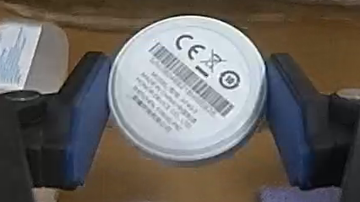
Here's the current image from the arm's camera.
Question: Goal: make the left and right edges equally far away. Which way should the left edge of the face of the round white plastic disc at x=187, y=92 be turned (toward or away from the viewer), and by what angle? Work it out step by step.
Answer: Normal (right, down, forward): [-0.05, -0.33, -0.94]
Result: Turn it 2 deg toward the viewer.

